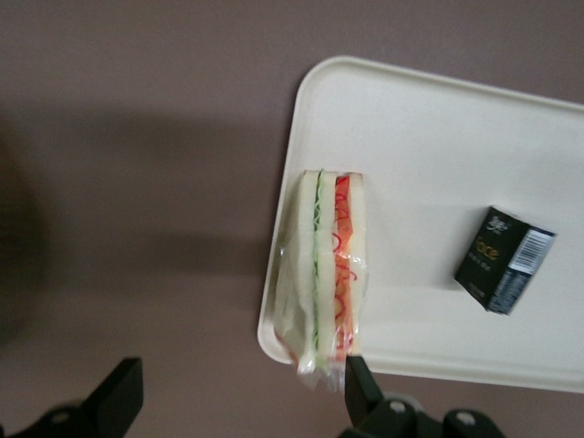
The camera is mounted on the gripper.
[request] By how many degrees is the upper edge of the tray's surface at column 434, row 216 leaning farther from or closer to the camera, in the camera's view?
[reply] Closer to the camera by 19°
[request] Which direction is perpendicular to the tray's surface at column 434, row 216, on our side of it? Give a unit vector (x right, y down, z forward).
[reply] (0.05, 0.31, -0.95)
